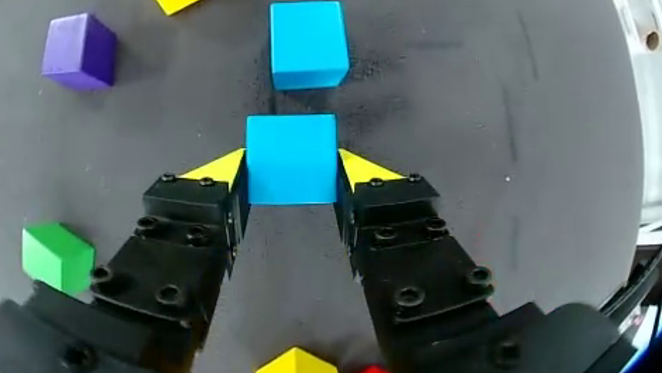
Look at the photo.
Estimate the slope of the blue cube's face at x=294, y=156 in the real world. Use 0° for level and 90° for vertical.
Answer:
4°
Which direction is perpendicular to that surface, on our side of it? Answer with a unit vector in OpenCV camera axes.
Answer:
[0.11, 0.04, -0.99]
